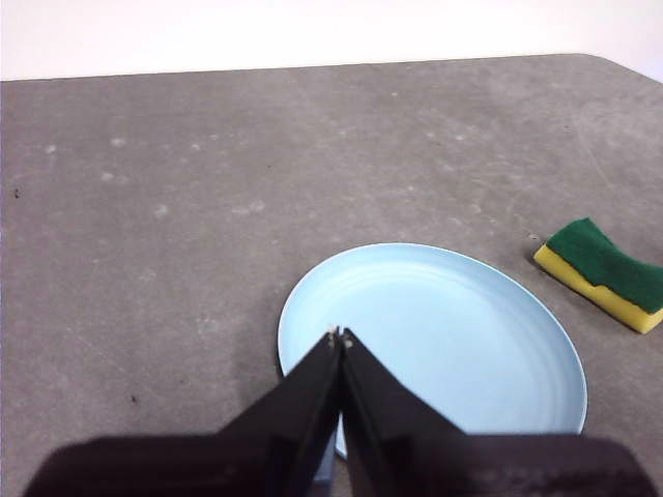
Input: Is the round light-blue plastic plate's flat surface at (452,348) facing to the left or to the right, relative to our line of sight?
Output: Right.
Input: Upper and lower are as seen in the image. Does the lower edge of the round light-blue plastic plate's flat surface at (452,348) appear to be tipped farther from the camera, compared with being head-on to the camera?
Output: No.
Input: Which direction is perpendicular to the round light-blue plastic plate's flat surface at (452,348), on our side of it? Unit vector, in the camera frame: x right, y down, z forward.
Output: [0.08, -0.76, -0.65]
